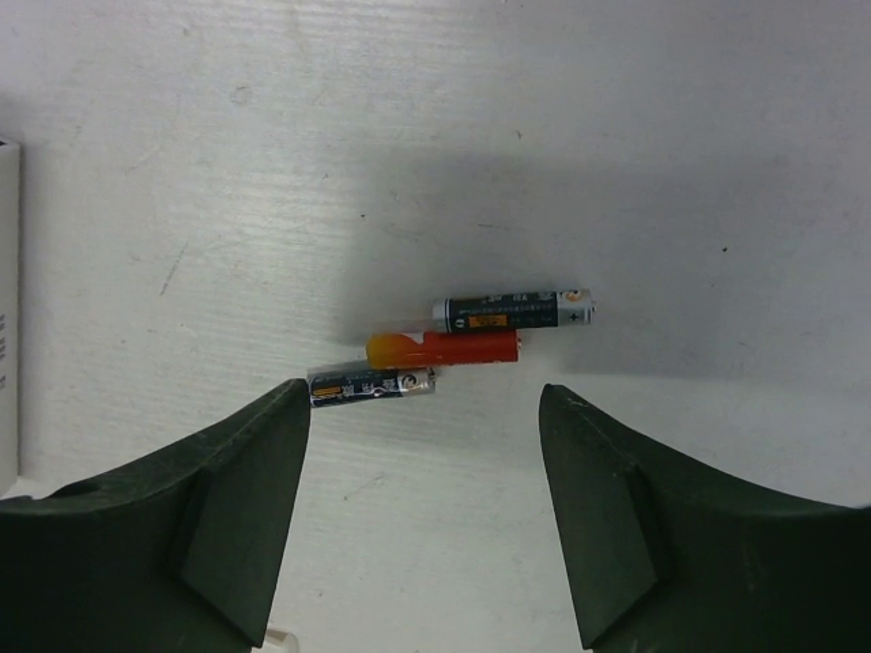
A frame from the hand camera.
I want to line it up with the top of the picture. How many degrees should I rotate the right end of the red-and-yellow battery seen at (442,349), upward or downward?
Turn it down by 1 degree.
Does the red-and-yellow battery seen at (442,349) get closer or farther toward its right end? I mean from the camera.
Closer.
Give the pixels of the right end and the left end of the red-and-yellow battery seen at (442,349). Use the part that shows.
(519,348) and (366,351)
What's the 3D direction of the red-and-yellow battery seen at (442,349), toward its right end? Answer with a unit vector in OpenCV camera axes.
x=0.98, y=-0.03, z=-0.19
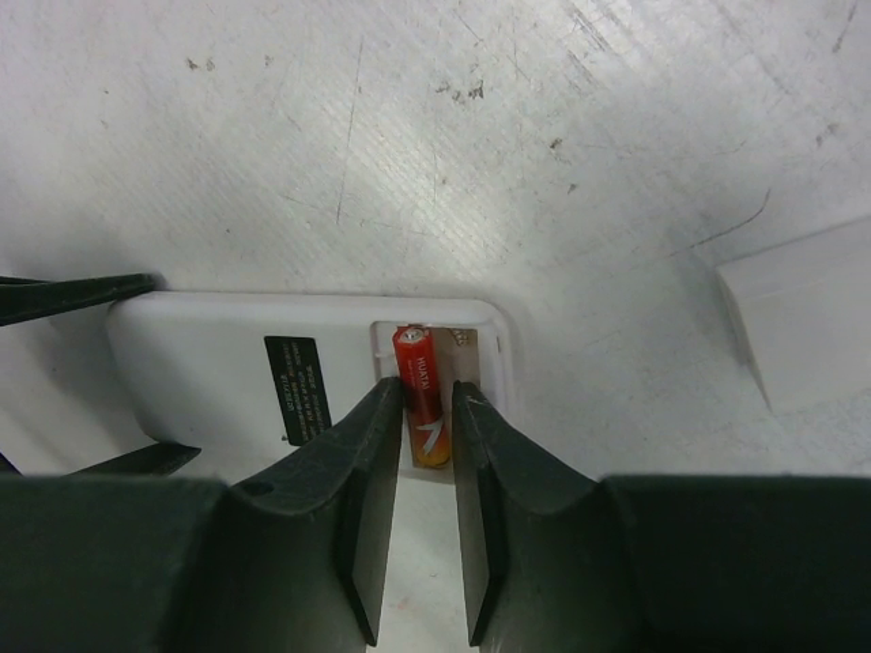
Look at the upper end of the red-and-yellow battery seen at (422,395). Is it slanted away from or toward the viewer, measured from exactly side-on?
Toward.
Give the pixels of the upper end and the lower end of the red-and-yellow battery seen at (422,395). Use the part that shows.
(412,325) and (432,467)
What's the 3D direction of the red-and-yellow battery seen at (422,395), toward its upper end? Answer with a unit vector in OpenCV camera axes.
x=-0.11, y=-0.90, z=-0.42
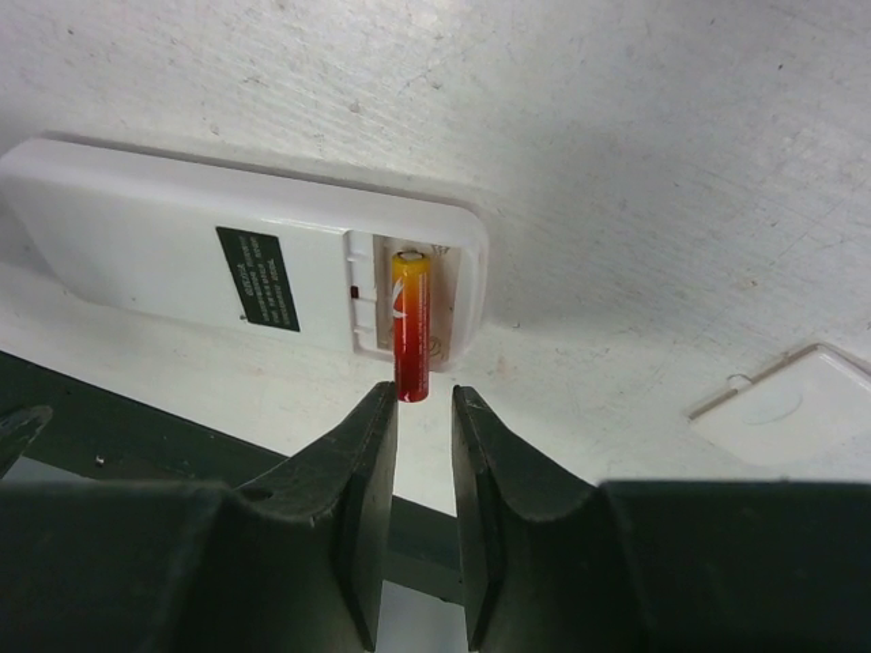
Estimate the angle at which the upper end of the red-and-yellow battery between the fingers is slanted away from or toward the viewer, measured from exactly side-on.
Toward by 35 degrees.
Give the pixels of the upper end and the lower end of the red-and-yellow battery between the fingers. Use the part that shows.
(411,252) and (412,402)
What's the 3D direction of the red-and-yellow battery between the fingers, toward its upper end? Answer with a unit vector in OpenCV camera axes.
x=0.02, y=-0.83, z=-0.56
